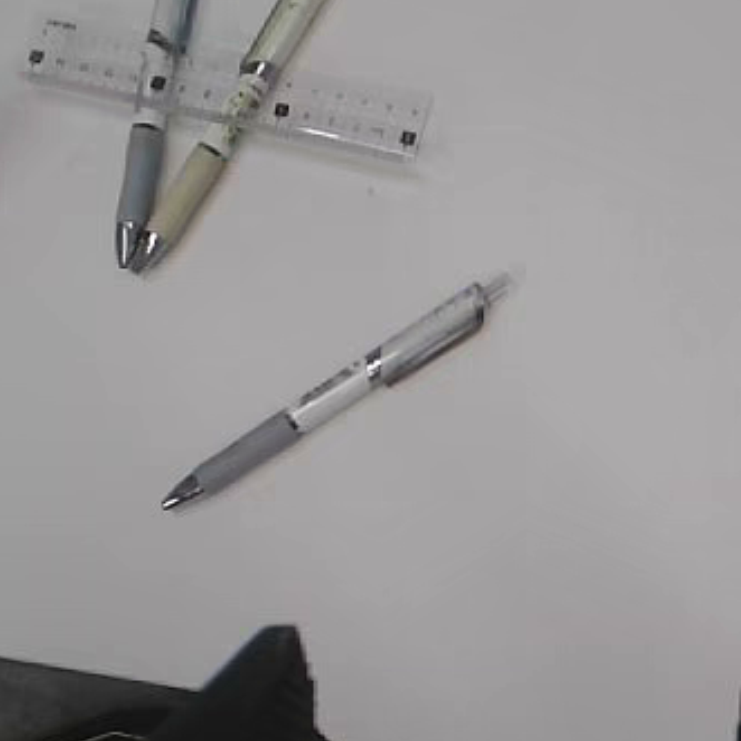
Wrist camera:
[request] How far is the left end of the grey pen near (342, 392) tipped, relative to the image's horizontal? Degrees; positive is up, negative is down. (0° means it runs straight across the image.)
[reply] -32
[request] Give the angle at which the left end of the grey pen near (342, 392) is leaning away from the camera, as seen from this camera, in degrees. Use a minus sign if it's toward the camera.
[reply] 3
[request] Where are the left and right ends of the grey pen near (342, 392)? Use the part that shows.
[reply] (161, 506) and (512, 284)
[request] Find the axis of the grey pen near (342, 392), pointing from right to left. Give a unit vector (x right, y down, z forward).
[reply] x=-0.84, y=0.54, z=0.02
